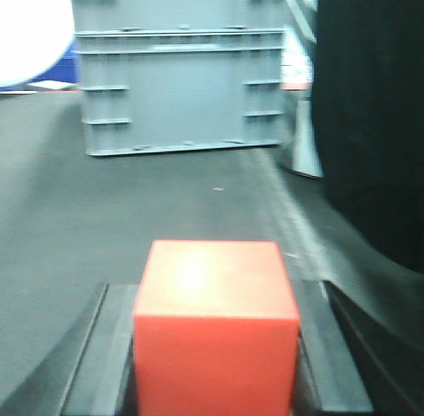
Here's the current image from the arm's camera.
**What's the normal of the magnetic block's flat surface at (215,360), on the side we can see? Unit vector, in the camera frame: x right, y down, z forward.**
[0.03, 0.36, -0.93]

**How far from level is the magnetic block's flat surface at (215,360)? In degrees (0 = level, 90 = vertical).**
84 deg

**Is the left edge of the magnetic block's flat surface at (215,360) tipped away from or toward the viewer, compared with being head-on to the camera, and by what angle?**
2 deg toward

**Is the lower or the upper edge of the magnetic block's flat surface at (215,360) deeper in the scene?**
lower

